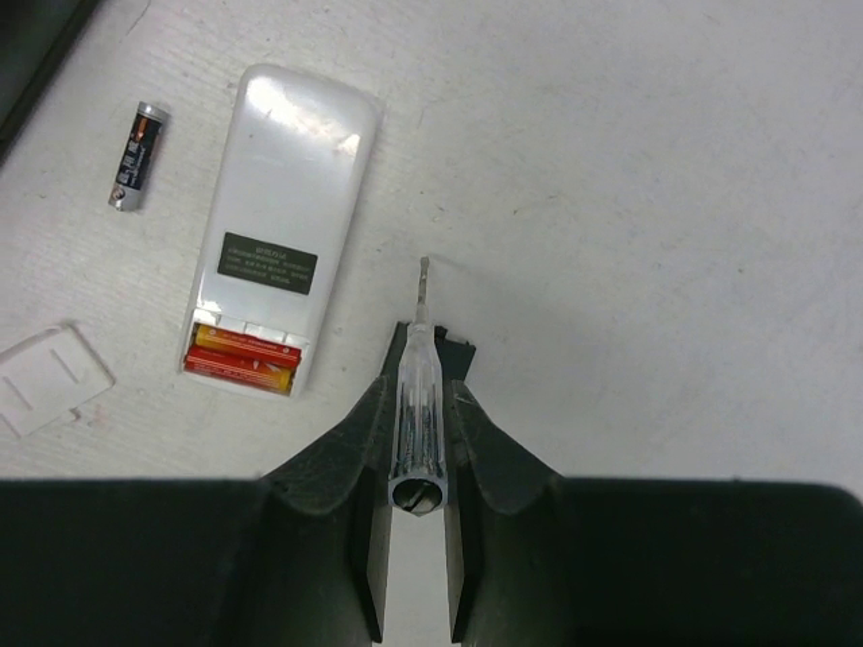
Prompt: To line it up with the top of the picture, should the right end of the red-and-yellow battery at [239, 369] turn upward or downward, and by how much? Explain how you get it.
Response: Ends: right [291, 381]; left [185, 357]
Result: Turn it upward by 13°.

